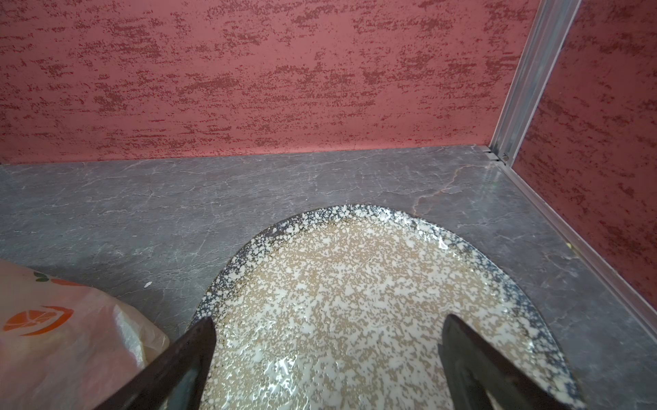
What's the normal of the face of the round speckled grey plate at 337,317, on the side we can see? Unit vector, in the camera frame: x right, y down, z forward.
x=-0.08, y=-0.77, z=-0.63
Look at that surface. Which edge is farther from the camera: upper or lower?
The upper edge
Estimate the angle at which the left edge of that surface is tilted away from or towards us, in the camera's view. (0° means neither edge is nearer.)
3° away from us
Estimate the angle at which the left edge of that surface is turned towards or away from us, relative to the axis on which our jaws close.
5° away from us
